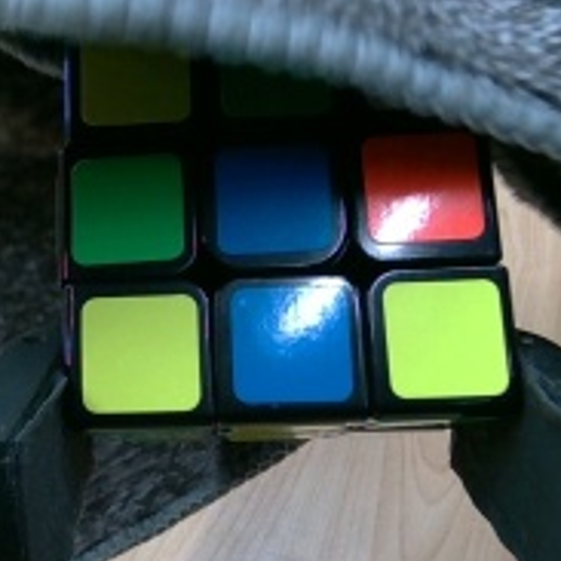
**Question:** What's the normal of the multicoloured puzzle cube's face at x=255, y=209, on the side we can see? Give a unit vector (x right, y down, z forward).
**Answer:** x=0.07, y=-0.21, z=-0.97

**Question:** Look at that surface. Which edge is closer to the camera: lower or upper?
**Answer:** lower

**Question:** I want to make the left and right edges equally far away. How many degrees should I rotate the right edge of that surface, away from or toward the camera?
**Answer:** turn it toward the camera by 2°

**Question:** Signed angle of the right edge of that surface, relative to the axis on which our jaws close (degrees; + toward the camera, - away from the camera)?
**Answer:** 2

